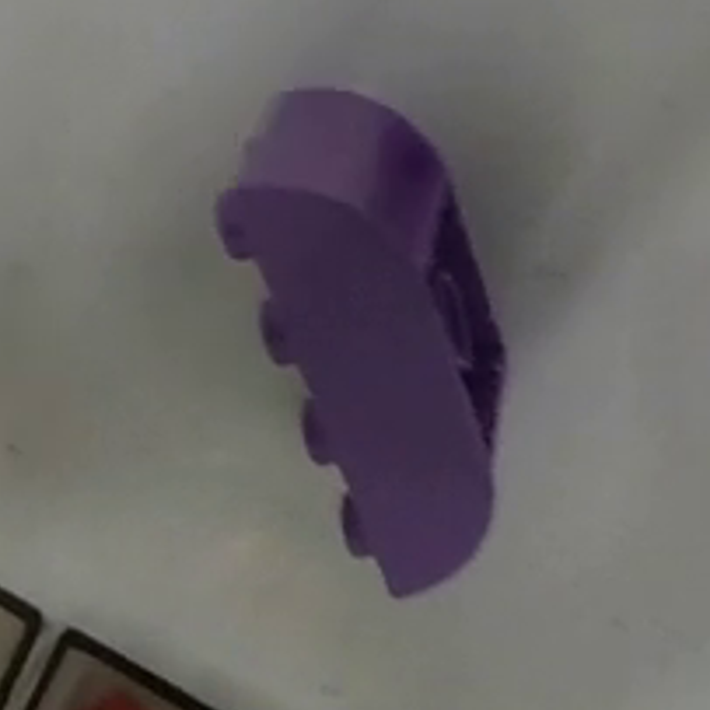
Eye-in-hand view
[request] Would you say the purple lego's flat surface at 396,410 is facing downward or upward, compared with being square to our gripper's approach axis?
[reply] Up
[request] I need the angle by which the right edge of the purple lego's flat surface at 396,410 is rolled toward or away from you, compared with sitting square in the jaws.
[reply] Toward by 9°
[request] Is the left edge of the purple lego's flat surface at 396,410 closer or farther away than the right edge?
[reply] Farther away
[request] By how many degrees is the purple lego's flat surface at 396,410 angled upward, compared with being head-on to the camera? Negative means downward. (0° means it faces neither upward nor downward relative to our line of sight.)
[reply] -36
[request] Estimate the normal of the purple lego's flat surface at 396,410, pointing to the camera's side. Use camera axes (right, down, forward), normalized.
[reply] (-0.16, 0.55, -0.82)
